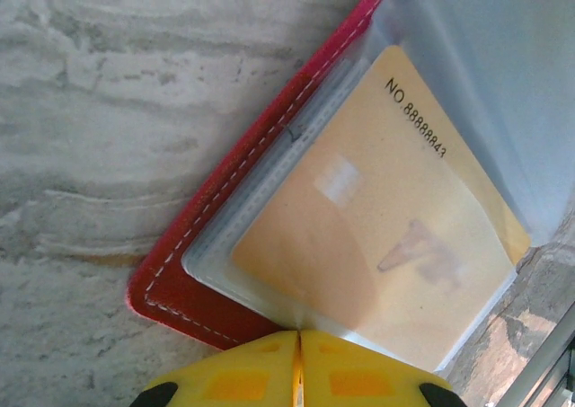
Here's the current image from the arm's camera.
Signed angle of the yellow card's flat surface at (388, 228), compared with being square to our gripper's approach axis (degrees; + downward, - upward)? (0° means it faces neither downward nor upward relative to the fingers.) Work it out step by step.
Normal (right, down, forward): [0.40, 0.22, -0.89]
Fingers: [0.02, -0.40, 0.92]
Result: -9

